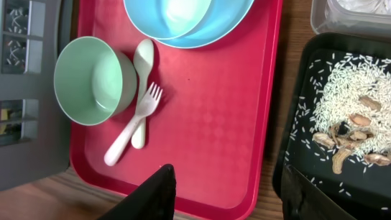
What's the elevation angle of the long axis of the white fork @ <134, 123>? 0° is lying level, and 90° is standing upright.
1°
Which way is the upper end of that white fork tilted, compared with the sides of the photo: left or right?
Right
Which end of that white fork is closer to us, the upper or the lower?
The upper end
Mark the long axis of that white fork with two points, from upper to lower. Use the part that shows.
<160, 87> and <105, 164>
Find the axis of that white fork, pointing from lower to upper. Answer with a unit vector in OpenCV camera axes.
x=0.57, y=-0.74, z=-0.36
